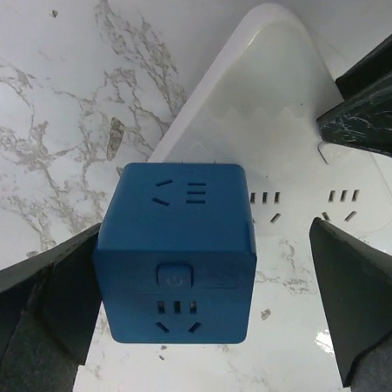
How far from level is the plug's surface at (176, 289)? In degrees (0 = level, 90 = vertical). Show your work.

Normal (right, down, forward): [-0.04, 0.53, -0.85]
Up: [-0.05, 0.43, -0.90]
Result: 7°

